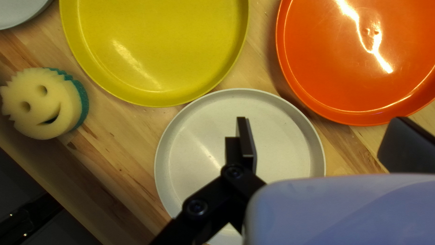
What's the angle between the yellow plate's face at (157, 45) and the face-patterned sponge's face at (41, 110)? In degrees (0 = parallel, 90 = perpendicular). 1 deg.
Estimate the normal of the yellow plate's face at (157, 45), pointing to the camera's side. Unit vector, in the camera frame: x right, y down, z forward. x=-0.05, y=0.17, z=-0.98
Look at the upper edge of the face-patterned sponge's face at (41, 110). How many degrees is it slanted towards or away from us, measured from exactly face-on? 11 deg towards us.
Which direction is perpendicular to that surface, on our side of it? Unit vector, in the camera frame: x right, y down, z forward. x=-0.05, y=0.18, z=-0.98
